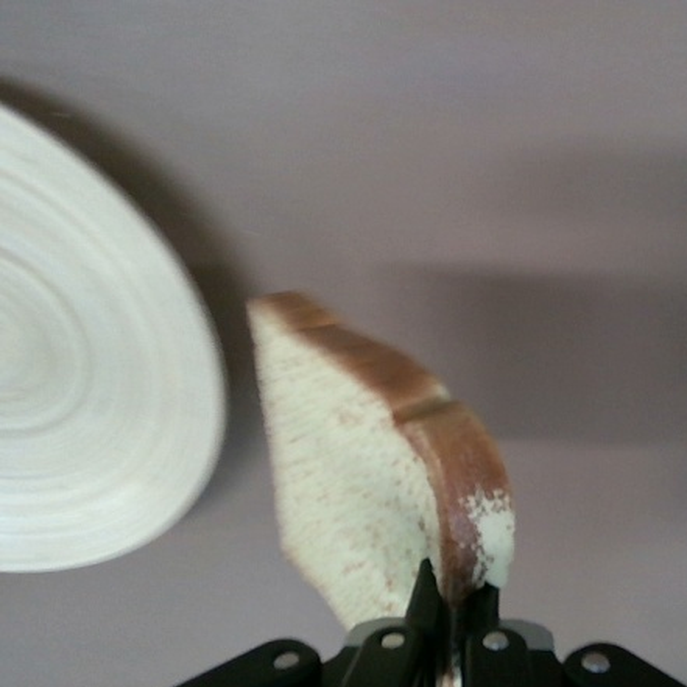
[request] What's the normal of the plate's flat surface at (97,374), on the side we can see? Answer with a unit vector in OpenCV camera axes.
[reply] (-0.20, 0.39, -0.90)
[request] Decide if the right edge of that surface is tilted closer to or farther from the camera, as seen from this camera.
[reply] Closer.
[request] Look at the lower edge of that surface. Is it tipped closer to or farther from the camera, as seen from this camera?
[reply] Farther.
